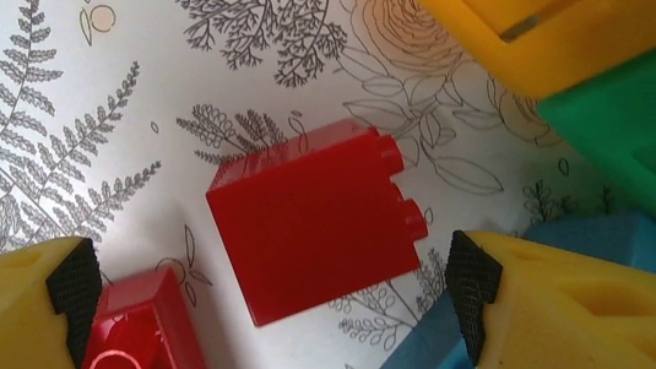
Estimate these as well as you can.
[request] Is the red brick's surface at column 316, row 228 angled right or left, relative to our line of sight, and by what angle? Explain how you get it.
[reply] Normal (right, down, forward): [0.12, 0.21, -0.97]
Result: right by 5 deg
